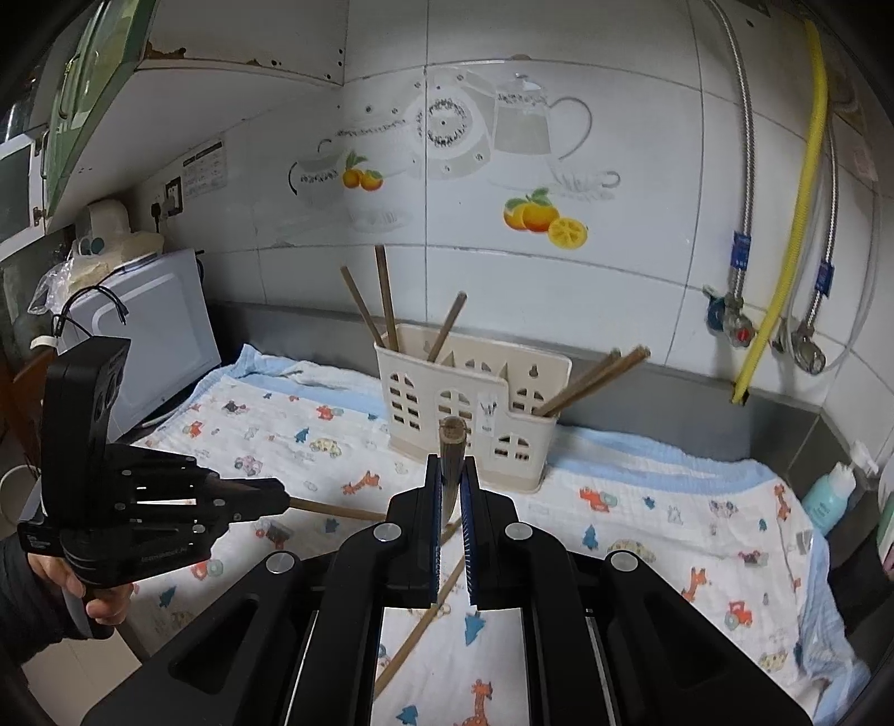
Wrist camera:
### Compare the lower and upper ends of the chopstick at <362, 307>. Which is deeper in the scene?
lower

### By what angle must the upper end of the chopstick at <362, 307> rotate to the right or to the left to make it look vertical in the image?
turn it right by 26 degrees

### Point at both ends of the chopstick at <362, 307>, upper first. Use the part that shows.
<342, 266> and <382, 347>

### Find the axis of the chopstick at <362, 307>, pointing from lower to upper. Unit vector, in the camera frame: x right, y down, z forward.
(-0.22, -0.65, -0.73)

